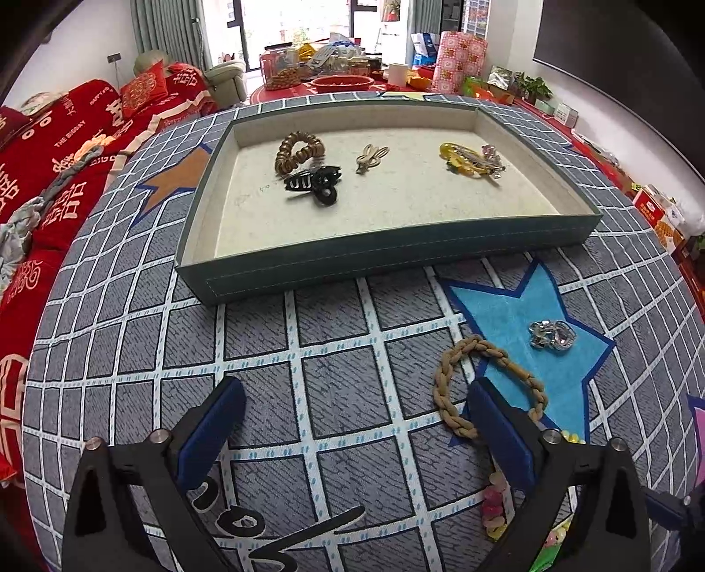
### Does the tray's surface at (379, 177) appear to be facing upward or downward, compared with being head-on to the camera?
Up

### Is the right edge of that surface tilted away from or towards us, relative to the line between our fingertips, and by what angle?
1° towards

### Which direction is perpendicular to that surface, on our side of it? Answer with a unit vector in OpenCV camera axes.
[-0.01, -0.57, -0.82]

